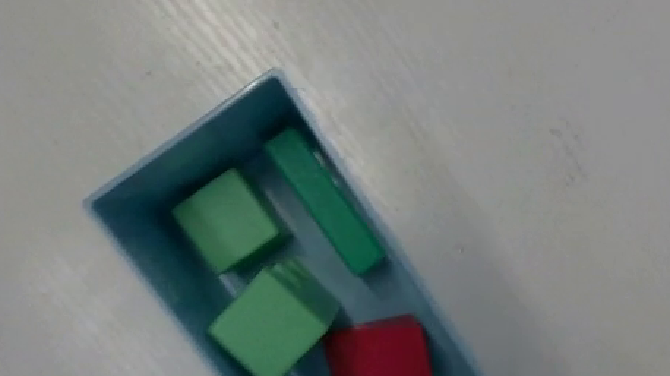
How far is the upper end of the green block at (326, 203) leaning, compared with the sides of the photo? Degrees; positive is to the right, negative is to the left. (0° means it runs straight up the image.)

-36

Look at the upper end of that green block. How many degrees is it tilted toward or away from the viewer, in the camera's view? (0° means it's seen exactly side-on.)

Away from the viewer by 6 degrees.

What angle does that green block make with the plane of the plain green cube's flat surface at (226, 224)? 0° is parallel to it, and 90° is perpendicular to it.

0 degrees.

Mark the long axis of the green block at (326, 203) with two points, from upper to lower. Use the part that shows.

(277, 135) and (372, 267)

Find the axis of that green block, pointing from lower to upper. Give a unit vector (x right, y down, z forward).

(-0.58, -0.81, 0.11)

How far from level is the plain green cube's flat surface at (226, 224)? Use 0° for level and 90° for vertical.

2 degrees.

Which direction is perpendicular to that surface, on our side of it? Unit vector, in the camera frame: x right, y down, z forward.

(-0.06, -0.10, -0.99)

